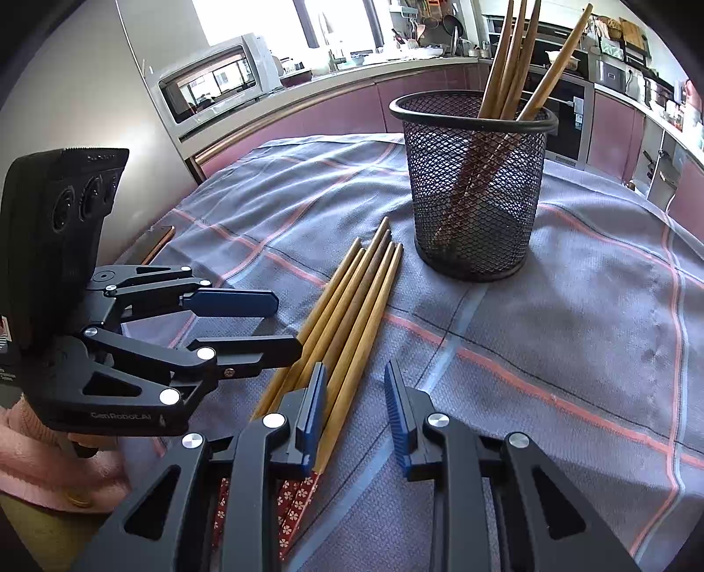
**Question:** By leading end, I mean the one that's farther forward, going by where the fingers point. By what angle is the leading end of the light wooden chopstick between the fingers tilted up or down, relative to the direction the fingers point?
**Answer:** 43° up

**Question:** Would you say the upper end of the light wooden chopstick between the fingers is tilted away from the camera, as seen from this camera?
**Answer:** Yep

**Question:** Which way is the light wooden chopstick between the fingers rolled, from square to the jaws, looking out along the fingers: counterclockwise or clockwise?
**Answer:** Clockwise

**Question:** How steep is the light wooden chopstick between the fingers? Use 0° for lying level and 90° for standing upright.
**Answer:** 0°

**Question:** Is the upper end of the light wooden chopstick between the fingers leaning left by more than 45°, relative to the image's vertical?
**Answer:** Nope

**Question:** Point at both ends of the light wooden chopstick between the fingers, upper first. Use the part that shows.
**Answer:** x=401, y=244 and x=315, y=472

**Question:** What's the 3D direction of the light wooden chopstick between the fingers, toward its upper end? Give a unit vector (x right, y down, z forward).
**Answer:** x=0.34, y=-0.76, z=0.55

